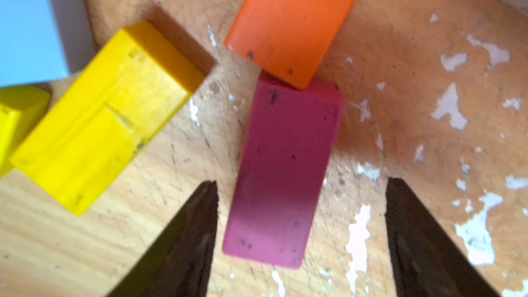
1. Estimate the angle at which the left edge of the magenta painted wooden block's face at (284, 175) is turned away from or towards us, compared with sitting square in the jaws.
4° towards
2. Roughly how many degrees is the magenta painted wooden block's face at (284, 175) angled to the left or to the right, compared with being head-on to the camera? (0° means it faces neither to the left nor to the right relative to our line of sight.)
0°
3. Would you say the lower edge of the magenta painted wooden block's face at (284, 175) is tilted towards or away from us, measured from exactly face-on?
Away
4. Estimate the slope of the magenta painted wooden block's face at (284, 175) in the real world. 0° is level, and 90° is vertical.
4°
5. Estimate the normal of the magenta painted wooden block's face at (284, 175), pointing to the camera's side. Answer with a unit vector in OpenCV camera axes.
x=-0.06, y=0.49, z=-0.87
